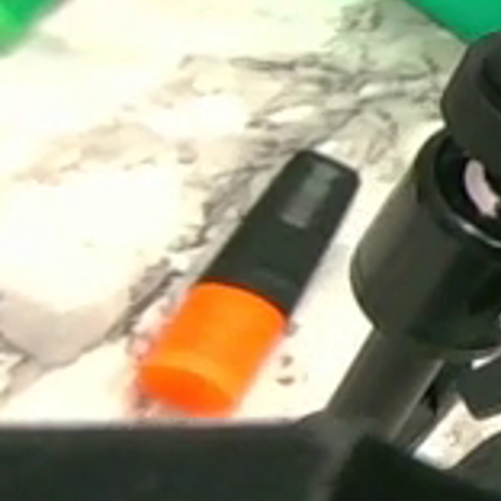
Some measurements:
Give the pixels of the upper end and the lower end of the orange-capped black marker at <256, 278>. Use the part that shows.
<333, 159> and <173, 407>

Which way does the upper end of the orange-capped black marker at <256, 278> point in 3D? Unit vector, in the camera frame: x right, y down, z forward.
x=0.35, y=-0.63, z=0.70

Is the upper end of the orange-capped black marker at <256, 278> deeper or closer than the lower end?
Deeper.

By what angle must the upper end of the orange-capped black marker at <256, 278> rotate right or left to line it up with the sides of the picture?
Turn it left by 33 degrees.

